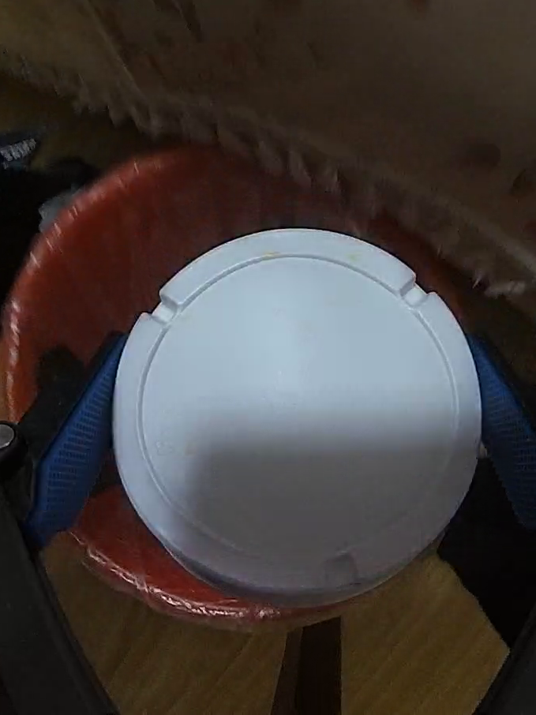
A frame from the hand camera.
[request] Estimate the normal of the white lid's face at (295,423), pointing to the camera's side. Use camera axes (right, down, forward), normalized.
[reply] (-0.02, -0.32, -0.95)
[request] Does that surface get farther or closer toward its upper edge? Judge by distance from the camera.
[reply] farther
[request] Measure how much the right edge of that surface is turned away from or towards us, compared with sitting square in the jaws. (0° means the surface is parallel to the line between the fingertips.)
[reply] away by 1 deg
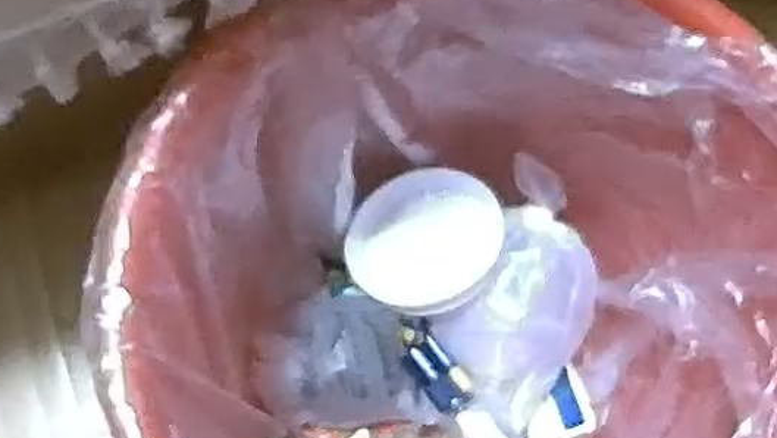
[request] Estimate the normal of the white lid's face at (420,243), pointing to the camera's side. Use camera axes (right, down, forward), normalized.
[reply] (-0.10, -0.31, -0.94)
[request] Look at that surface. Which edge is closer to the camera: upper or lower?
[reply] lower
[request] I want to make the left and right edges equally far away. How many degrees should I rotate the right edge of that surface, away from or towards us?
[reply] turn it away from us by 4 deg
